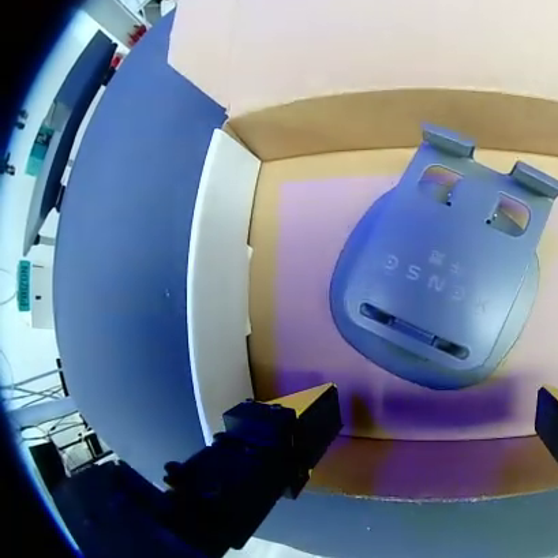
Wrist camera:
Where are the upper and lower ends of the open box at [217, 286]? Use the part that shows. [240, 133] and [236, 440]
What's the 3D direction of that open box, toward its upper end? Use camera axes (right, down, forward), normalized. (0.03, -1.00, 0.01)
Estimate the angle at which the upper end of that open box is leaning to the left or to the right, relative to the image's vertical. right by 1°
